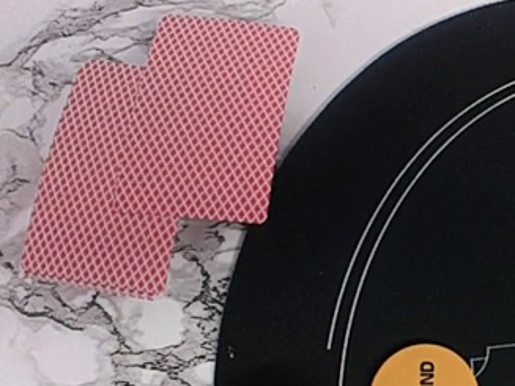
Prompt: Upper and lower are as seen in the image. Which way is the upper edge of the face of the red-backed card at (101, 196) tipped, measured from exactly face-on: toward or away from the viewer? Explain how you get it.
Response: Normal (right, down, forward): (-0.03, -0.27, -0.96)
Result: away from the viewer

